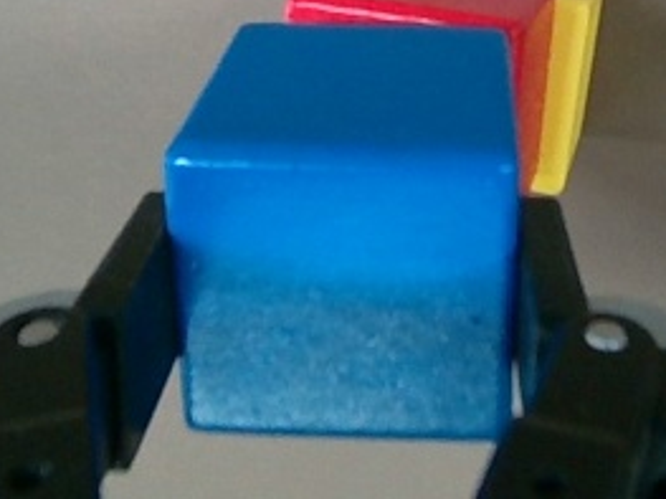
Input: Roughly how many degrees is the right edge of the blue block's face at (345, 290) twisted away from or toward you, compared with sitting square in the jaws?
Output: toward me by 2 degrees
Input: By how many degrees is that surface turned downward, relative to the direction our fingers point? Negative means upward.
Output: 2
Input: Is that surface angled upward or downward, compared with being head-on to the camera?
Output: downward
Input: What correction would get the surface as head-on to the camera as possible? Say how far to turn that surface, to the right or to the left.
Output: turn it to the right by 7 degrees
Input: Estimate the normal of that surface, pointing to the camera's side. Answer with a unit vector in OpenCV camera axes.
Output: x=-0.11, y=0.48, z=-0.87
